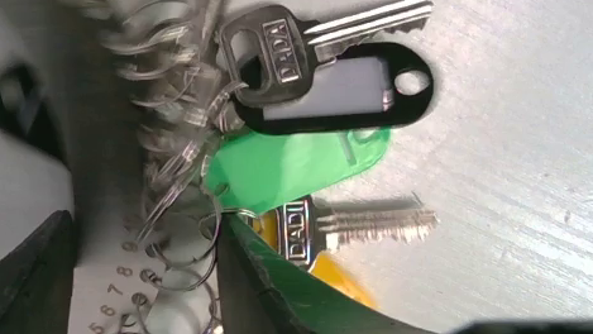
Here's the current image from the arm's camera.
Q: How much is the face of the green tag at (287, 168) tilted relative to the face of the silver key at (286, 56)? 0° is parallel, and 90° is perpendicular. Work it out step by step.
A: Normal (right, down, forward): x=0.30, y=0.33, z=-0.90
Other normal: x=0.27, y=0.05, z=-0.96
Result: 17 degrees
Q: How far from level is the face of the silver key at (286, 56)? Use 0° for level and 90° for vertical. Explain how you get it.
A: Normal (right, down, forward): x=0.27, y=0.05, z=-0.96
Up: x=0.25, y=0.30, z=-0.92
Result: 15 degrees
